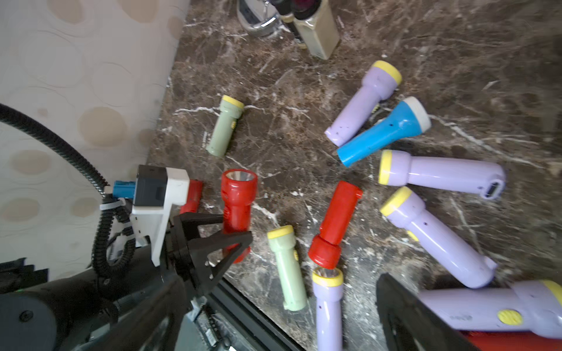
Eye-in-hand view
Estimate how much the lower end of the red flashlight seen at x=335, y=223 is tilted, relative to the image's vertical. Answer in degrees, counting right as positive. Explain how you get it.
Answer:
Ends: lower x=319, y=265; upper x=350, y=183
Result: -21
